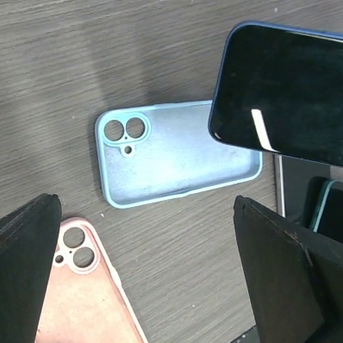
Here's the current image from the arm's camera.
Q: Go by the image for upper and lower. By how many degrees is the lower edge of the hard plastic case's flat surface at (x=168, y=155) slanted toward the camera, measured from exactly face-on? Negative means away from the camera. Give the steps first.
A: Normal (right, down, forward): x=0.47, y=0.06, z=-0.88
Result: -1
